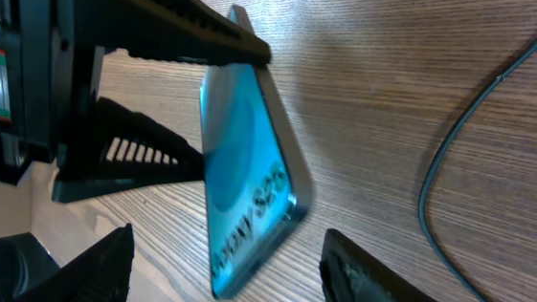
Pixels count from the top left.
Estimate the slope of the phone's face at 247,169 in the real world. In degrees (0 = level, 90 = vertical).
33°
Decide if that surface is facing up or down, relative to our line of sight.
Up
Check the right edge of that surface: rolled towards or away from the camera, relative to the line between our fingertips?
Towards
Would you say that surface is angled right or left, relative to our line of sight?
Left
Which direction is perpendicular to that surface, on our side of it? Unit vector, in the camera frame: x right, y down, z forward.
(-0.88, -0.19, -0.44)
